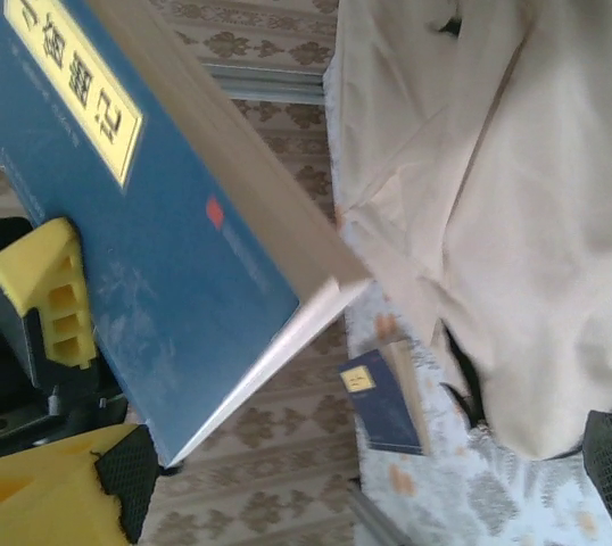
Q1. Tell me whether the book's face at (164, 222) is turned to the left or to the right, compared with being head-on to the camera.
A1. left

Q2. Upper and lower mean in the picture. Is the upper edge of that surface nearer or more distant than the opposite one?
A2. nearer

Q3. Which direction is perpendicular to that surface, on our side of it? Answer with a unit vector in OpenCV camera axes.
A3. x=-0.68, y=0.24, z=-0.69

